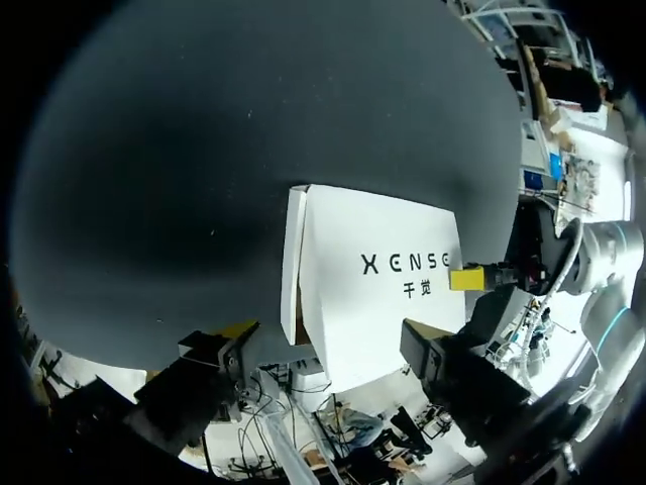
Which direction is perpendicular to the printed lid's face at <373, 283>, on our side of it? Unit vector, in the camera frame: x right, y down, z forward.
x=0.45, y=-0.16, z=-0.88
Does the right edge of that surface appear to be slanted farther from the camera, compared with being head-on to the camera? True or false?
true
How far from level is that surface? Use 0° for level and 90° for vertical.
26°
